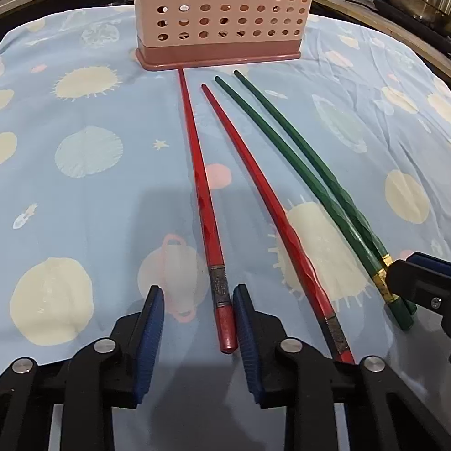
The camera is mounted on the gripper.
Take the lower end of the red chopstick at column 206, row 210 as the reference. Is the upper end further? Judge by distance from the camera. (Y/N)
Y
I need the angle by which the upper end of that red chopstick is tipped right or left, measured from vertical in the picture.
10° left
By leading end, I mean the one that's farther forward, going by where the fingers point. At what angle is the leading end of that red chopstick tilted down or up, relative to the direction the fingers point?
42° up
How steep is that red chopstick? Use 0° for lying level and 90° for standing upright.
1°
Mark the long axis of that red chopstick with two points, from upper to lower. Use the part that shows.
column 180, row 68 and column 230, row 353
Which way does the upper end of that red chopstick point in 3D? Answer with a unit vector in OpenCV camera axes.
(-0.18, -0.84, 0.51)
